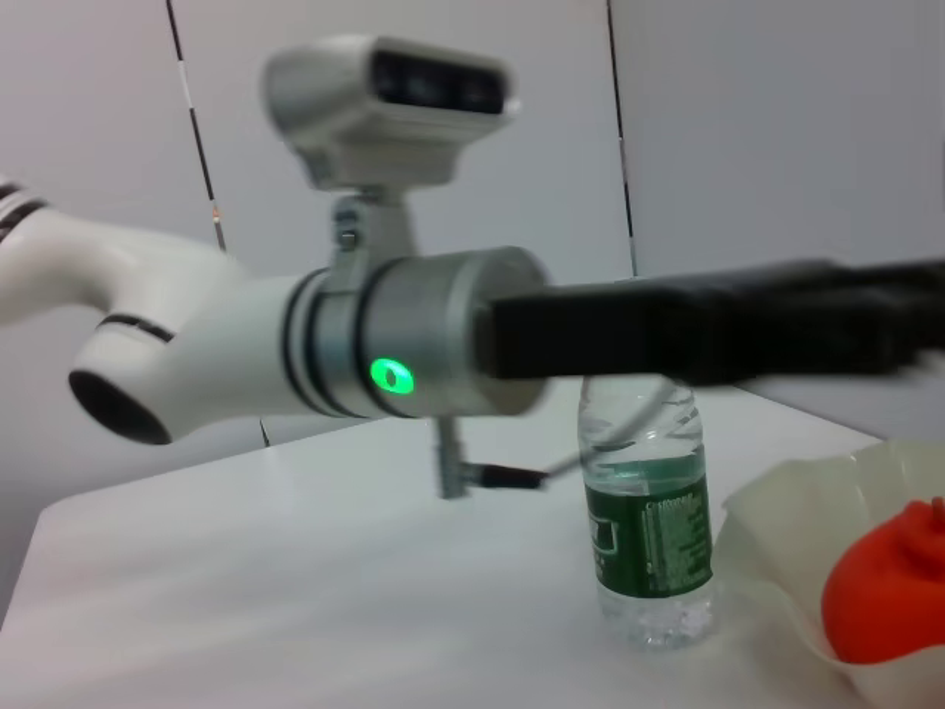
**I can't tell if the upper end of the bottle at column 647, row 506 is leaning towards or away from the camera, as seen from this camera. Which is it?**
towards

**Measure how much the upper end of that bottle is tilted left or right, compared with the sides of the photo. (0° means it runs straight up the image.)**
left by 6 degrees

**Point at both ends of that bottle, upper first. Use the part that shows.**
column 634, row 373 and column 660, row 648

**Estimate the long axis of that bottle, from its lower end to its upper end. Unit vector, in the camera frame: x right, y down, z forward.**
[-0.12, -0.98, -0.17]

